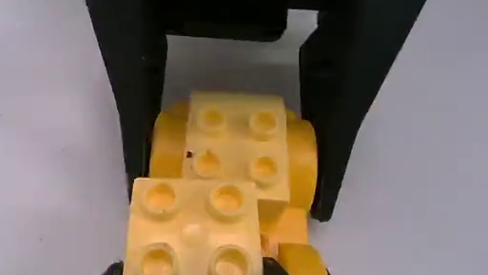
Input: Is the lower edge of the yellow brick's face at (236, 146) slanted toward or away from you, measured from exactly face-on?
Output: toward me
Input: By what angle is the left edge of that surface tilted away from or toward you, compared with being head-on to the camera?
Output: toward me by 8°
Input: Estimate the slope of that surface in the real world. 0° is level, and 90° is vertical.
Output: 2°
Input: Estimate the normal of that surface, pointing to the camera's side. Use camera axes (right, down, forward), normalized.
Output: [0.14, -0.50, -0.85]
